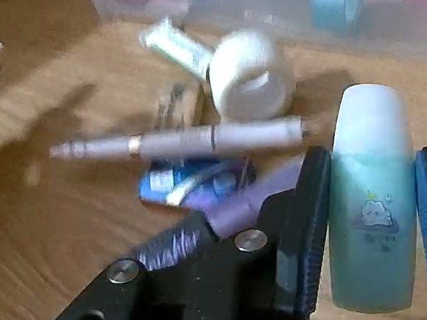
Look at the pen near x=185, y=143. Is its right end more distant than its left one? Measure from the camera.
nope
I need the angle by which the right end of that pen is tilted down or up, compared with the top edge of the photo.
4 degrees up
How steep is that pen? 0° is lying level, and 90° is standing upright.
2 degrees
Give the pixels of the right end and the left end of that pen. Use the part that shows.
x=322, y=130 and x=50, y=150
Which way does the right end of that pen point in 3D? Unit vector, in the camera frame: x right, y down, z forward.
(0.95, -0.09, -0.29)
